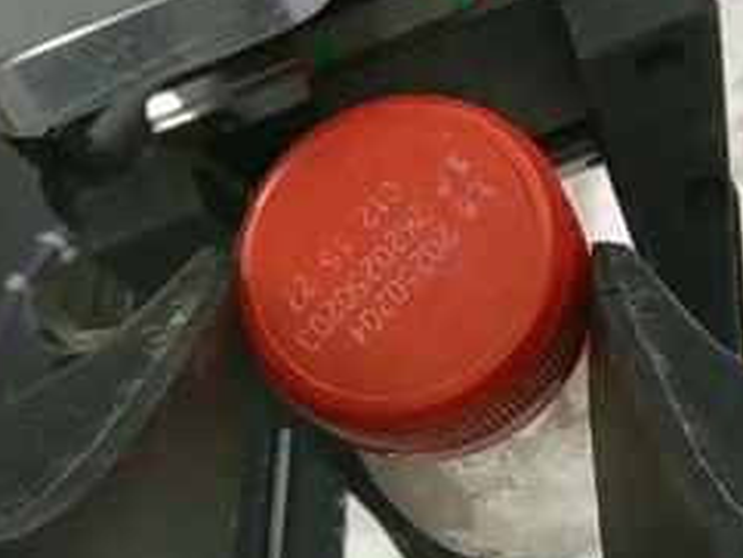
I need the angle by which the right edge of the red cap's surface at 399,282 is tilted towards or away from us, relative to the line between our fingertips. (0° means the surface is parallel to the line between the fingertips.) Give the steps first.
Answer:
Normal (right, down, forward): [-0.27, -0.28, -0.92]
Line between the fingertips: [1.00, -0.01, -0.08]
Result: 11° towards us.
